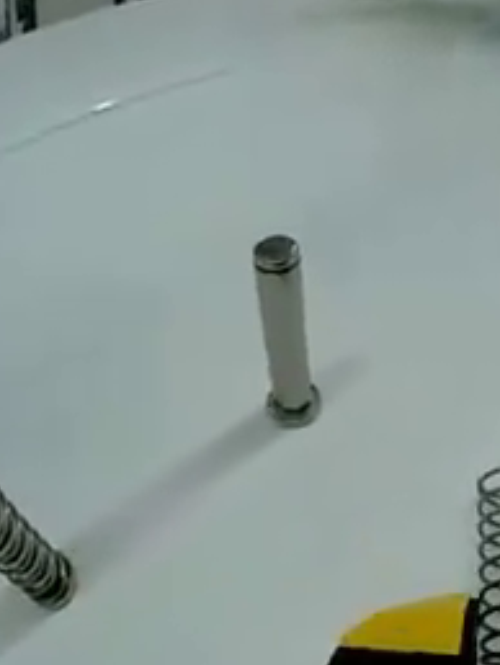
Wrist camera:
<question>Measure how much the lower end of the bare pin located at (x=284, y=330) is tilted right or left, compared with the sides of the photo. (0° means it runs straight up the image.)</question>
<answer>7° right</answer>
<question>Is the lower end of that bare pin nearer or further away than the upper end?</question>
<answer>further away</answer>
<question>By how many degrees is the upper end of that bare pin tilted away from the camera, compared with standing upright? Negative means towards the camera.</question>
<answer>-1</answer>
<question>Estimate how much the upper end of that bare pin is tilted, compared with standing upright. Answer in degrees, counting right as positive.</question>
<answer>0</answer>
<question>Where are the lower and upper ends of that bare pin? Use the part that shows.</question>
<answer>(x=297, y=425) and (x=276, y=235)</answer>
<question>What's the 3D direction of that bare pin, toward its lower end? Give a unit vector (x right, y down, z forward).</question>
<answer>x=0.13, y=0.72, z=0.68</answer>
